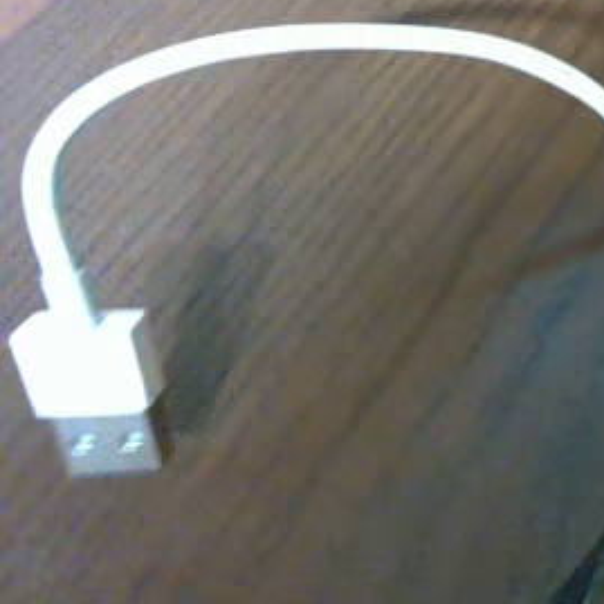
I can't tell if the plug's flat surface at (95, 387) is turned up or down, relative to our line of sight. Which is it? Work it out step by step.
Normal (right, down, forward): (-0.32, 0.38, -0.87)
Result: down
